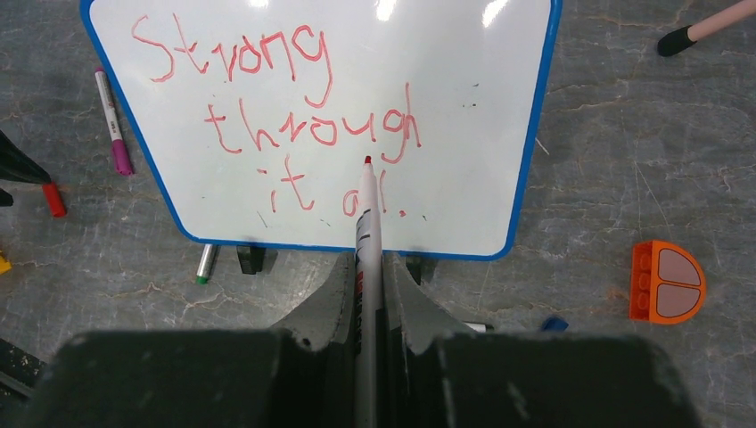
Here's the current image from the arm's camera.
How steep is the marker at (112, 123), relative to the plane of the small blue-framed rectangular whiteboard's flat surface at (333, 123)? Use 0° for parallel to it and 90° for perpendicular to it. 42°
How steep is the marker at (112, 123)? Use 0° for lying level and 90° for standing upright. 1°
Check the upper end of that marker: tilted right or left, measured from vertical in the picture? left
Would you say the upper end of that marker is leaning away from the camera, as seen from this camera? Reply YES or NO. YES
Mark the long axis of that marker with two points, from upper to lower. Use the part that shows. (98, 68) and (125, 175)
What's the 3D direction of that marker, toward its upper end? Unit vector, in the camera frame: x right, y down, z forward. (-0.39, -0.89, 0.26)
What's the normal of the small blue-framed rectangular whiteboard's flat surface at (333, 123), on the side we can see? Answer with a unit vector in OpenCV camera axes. (-0.15, 0.59, -0.79)
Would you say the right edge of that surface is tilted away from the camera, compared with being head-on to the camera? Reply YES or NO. NO
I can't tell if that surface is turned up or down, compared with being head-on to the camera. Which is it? down
